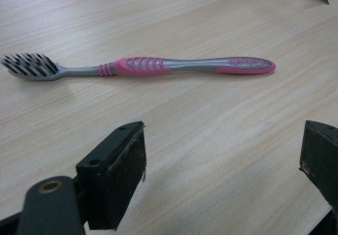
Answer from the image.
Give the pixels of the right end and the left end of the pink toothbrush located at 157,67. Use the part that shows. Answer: 275,63 and 4,72
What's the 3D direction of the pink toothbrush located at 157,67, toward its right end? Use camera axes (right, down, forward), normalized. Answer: x=0.99, y=-0.05, z=-0.09
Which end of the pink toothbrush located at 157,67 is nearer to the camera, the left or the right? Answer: The right end.
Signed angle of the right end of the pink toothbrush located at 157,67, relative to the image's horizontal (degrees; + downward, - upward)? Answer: -2
